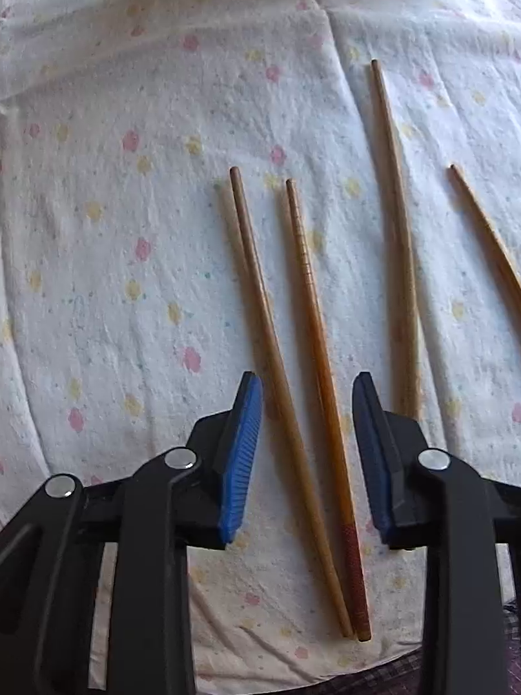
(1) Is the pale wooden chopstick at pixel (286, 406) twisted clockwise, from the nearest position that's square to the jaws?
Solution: no
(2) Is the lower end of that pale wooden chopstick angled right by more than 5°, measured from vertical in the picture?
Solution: yes
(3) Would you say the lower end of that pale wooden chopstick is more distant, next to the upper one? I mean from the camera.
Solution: yes
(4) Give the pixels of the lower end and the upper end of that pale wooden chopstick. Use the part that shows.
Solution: (349, 638) and (233, 166)
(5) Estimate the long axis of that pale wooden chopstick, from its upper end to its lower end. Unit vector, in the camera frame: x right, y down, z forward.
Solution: (0.22, 0.97, 0.07)
